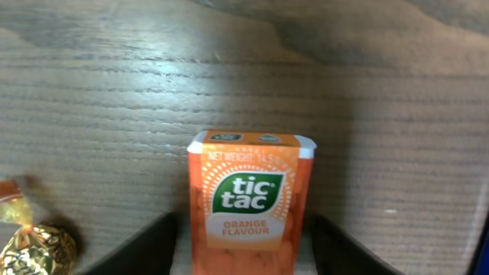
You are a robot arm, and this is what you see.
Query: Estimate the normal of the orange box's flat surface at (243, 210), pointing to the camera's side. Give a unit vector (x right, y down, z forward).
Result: [0.02, 0.26, -0.96]
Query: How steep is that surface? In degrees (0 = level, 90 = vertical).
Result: 2°
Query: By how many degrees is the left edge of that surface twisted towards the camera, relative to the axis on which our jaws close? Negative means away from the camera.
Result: 4
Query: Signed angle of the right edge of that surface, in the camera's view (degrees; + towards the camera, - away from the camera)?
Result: -1
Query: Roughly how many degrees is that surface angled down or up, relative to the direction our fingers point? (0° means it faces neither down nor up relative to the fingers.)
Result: Up by 11°
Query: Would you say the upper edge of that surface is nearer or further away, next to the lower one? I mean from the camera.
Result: Nearer
